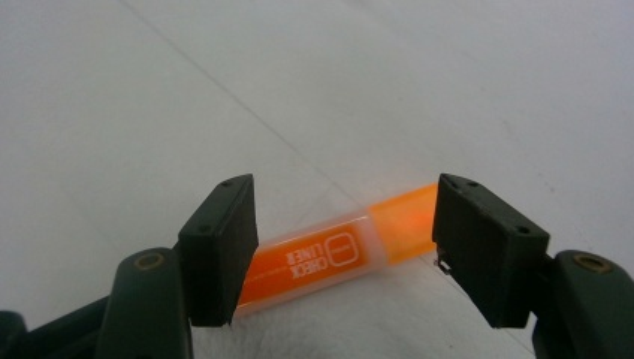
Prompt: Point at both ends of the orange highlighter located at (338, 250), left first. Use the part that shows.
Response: (228, 292) and (447, 208)

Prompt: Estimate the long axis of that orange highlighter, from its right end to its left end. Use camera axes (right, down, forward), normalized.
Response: (-0.94, 0.34, -0.11)

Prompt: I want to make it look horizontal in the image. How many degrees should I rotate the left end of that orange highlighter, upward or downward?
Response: Turn it upward by 21 degrees

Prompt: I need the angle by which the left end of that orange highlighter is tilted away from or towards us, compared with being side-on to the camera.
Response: Towards us by 6 degrees

